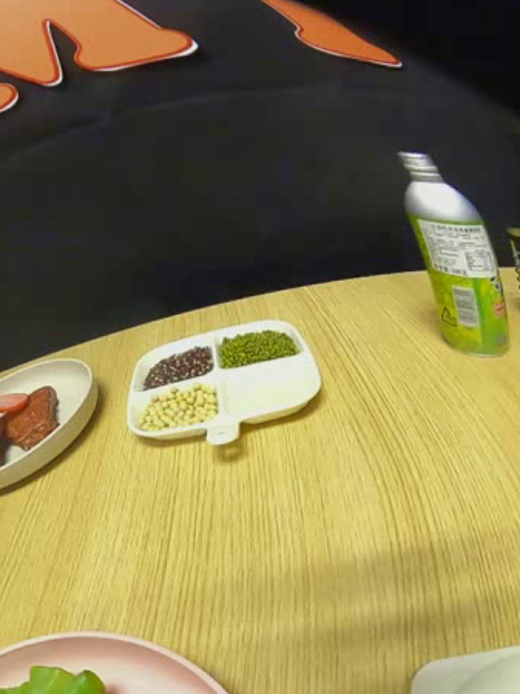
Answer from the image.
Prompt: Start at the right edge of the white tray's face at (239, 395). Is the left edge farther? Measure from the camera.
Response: yes

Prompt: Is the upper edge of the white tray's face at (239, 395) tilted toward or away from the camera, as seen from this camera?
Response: away

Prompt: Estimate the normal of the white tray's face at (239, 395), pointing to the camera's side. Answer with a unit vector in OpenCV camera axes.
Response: x=-0.30, y=-0.82, z=-0.50

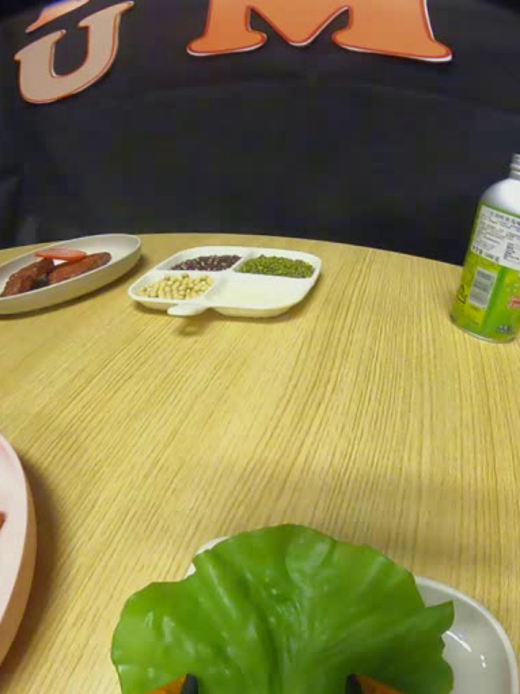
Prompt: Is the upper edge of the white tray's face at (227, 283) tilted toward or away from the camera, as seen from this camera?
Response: away

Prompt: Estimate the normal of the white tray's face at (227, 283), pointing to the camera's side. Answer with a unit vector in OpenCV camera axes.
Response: x=-0.04, y=-0.83, z=-0.56

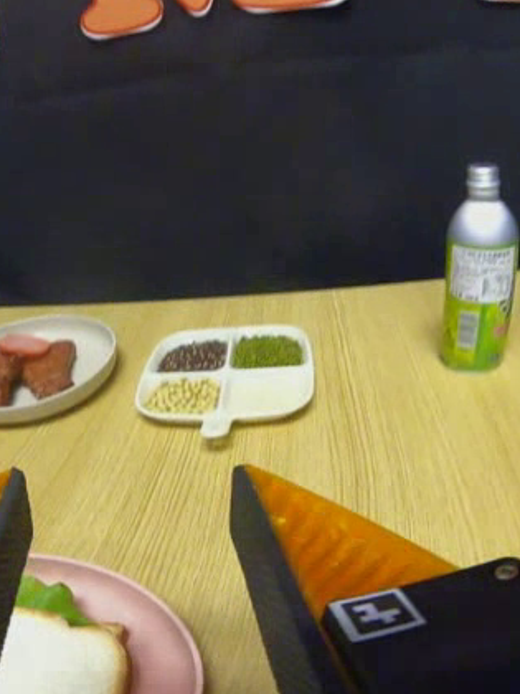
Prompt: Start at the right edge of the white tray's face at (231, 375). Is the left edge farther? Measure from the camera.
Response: yes

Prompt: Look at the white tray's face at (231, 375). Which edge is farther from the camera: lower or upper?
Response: upper

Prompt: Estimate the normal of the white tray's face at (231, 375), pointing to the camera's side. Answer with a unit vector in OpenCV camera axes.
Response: x=-0.11, y=-0.81, z=-0.58

